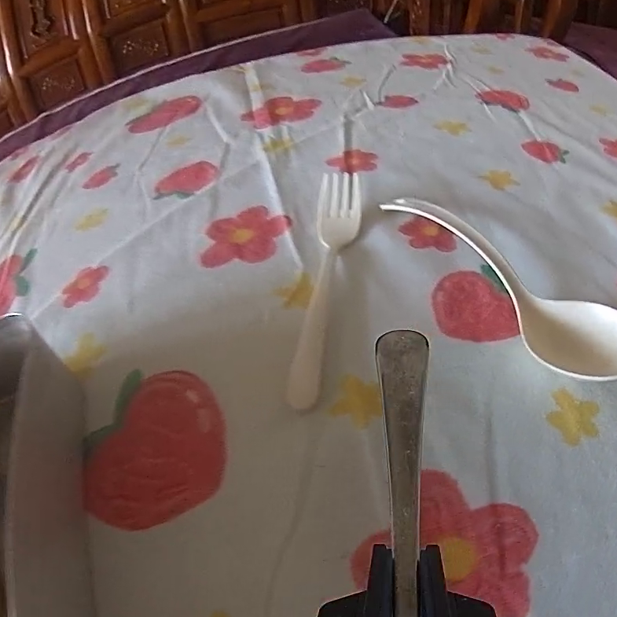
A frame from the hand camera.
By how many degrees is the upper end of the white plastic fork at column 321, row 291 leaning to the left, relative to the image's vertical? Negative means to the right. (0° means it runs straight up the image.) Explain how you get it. Ends: upper column 350, row 174; lower column 297, row 410
Result: -13
